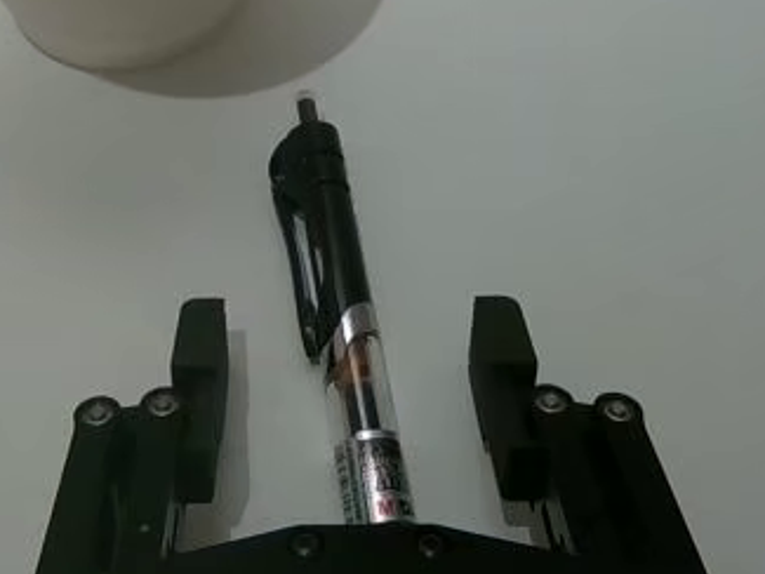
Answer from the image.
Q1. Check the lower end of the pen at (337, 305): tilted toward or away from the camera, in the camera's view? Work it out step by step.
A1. Ends: lower (387, 526); upper (290, 100)
Axis, upper to lower (right, down, forward): x=0.23, y=0.87, z=-0.45
Result: toward

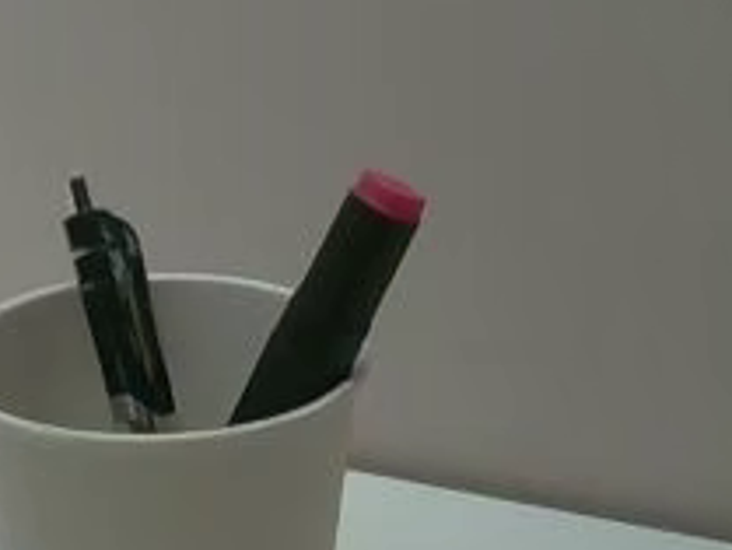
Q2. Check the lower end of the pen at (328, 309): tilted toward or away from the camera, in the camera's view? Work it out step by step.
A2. Ends: lower (257, 435); upper (400, 182)
Axis, upper to lower (right, down, forward): x=-0.46, y=0.80, z=0.38
Result: away

